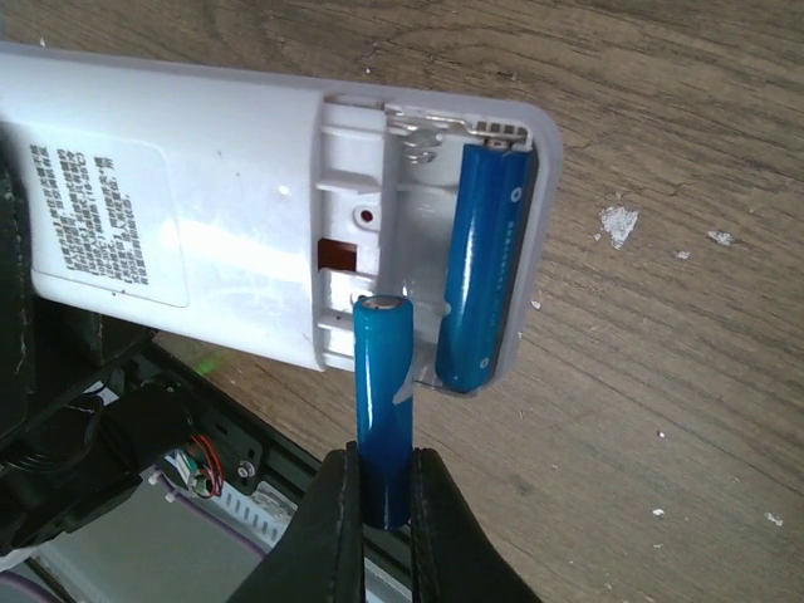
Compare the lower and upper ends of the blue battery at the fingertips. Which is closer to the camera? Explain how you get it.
Ends: lower (386, 529); upper (383, 295)
Axis, upper to lower (right, down, forward): x=0.00, y=0.96, z=0.27
Result: Upper.
